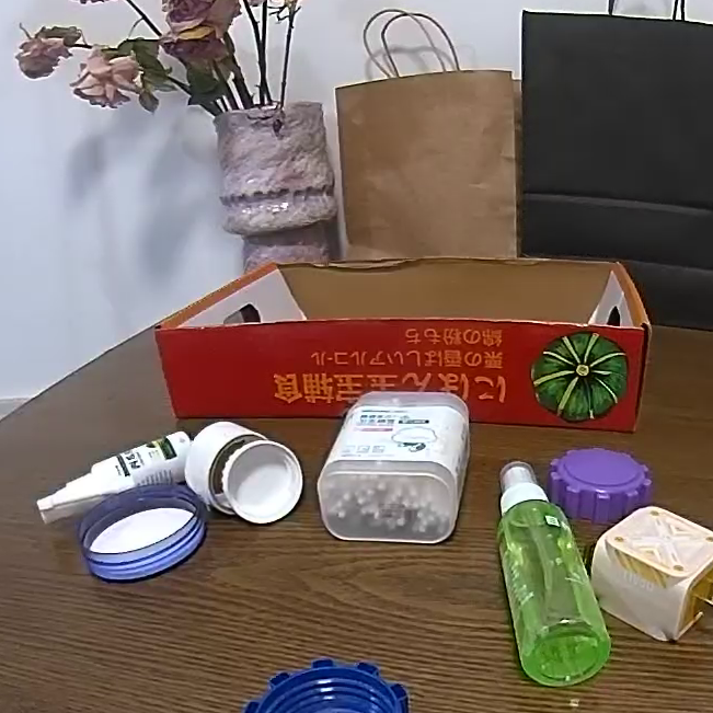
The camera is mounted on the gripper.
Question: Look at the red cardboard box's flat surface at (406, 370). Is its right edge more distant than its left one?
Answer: no

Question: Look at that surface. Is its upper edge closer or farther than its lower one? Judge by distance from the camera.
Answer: closer

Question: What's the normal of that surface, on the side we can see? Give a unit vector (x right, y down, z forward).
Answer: [-0.26, 0.37, -0.89]

